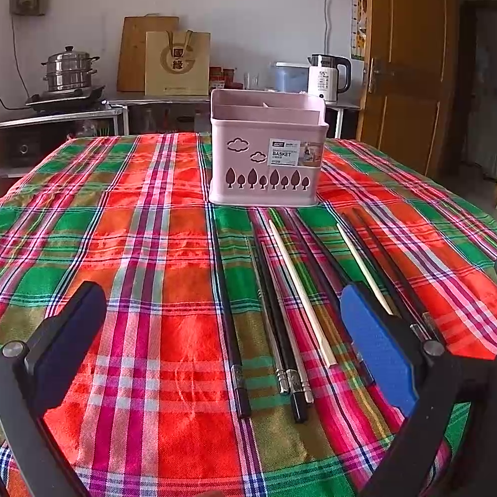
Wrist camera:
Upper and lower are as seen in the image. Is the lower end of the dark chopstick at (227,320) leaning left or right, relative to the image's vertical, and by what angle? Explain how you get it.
Ends: lower (245,419); upper (211,219)
Result: 10 degrees right
